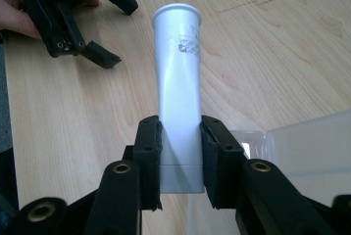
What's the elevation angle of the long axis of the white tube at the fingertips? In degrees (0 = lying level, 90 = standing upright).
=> 12 deg.
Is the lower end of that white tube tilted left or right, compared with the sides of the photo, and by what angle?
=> 3 deg right.
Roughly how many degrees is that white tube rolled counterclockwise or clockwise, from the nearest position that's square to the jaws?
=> 2 deg counterclockwise.
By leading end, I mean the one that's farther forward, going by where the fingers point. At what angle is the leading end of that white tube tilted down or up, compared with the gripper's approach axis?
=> 61 deg up.
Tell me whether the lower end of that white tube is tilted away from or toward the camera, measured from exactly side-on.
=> Toward.
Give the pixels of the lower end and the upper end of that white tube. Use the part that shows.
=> (183, 192) and (175, 4)
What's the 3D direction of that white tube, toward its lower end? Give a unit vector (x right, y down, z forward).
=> (0.04, 0.98, -0.19)
